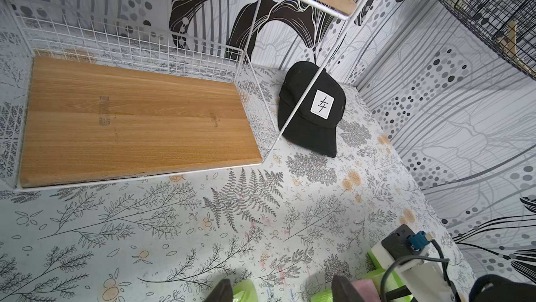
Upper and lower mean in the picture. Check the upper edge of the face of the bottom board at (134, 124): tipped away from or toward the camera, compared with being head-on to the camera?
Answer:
Away.
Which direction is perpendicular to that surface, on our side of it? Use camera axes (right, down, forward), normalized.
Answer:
(0.38, -0.57, -0.73)
